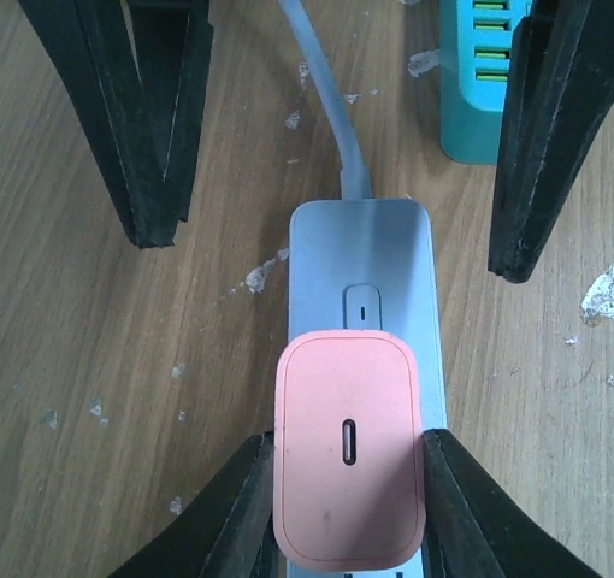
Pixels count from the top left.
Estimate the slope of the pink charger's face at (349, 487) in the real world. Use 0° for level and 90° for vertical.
5 degrees.

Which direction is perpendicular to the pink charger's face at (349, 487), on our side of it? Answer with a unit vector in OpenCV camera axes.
x=-0.06, y=-0.38, z=-0.92

